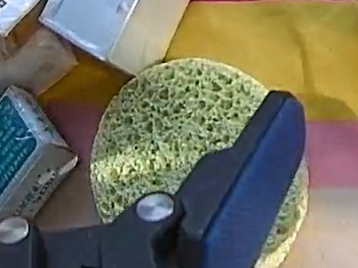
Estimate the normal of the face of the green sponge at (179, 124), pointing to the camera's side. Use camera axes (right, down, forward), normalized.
[-0.43, -0.16, -0.89]

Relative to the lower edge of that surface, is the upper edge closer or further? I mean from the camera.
further

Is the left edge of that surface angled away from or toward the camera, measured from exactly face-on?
away from the camera

